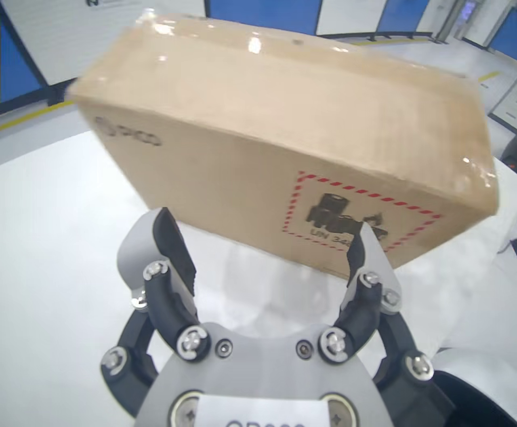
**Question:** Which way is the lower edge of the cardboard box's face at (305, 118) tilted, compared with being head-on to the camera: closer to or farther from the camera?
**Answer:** Closer

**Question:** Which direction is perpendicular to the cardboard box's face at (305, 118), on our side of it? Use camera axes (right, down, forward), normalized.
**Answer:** x=-0.01, y=-0.36, z=-0.93

